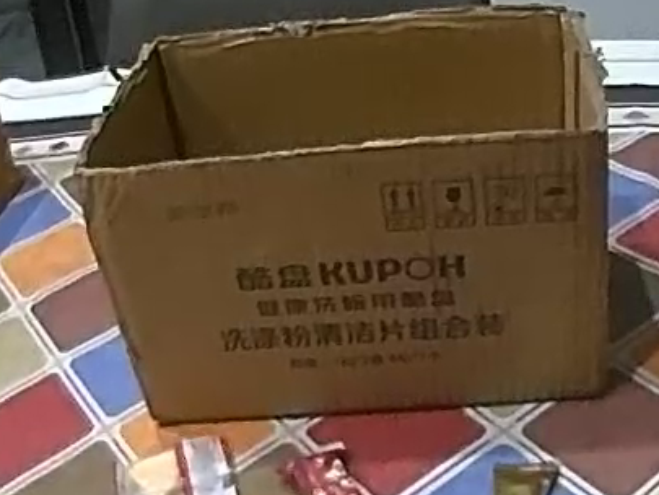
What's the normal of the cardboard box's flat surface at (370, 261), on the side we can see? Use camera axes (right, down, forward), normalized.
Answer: [-0.11, 0.58, -0.81]
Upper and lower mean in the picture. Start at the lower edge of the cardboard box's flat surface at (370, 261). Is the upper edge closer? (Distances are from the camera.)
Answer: Yes.
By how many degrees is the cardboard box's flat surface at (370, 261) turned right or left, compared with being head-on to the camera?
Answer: 5 degrees left.
